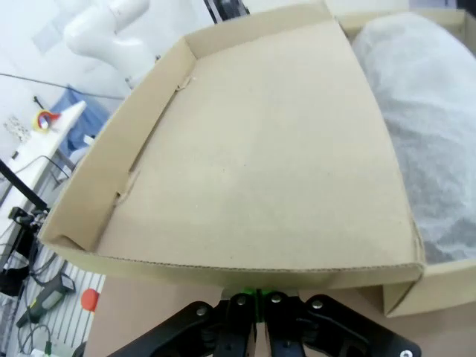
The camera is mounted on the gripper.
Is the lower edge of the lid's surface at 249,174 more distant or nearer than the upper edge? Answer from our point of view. Nearer.
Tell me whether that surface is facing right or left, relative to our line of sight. Left.
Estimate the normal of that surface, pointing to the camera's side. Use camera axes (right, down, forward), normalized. [-0.35, -0.65, -0.68]
